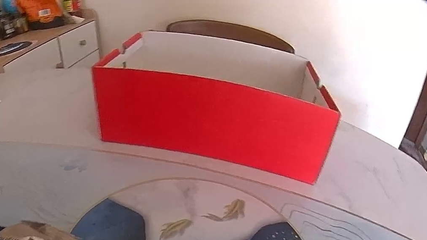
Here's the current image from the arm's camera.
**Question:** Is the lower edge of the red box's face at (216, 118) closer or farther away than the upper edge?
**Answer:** farther away

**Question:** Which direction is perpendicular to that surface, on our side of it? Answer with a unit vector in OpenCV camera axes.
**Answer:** (-0.12, 0.50, -0.86)

